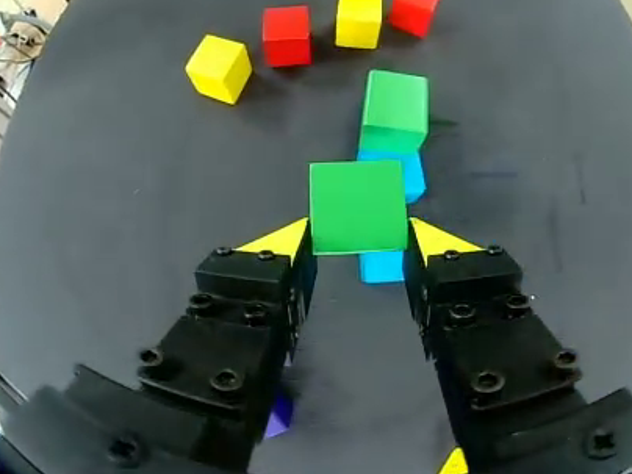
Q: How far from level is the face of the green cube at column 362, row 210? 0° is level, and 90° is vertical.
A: 6°.
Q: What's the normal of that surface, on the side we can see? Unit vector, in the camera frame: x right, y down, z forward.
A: [-0.10, -0.03, -0.99]
